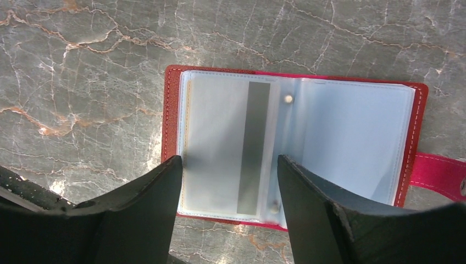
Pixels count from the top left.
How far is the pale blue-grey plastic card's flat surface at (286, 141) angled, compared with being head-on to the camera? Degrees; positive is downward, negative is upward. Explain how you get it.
Normal (right, down, forward): x=-0.09, y=0.15, z=-0.99
Result: 11
